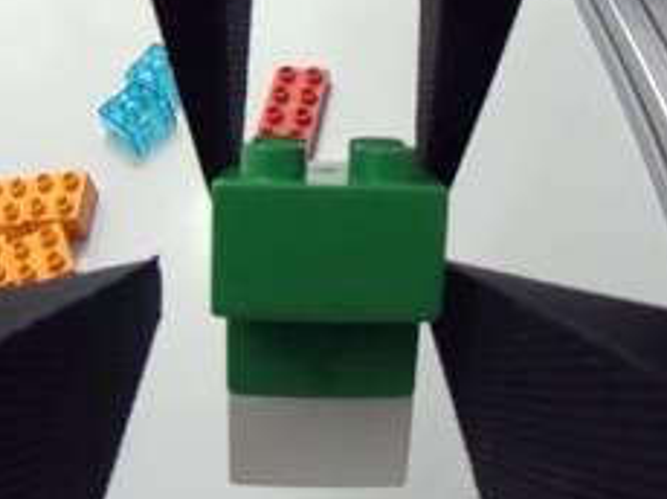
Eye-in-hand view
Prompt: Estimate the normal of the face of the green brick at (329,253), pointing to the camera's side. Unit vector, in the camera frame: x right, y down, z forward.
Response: x=0.03, y=0.24, z=-0.97

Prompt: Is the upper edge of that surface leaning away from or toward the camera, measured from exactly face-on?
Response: Toward the camera.

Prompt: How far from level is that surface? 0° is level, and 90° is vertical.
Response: 46 degrees.

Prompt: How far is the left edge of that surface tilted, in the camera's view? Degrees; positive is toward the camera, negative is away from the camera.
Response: 1

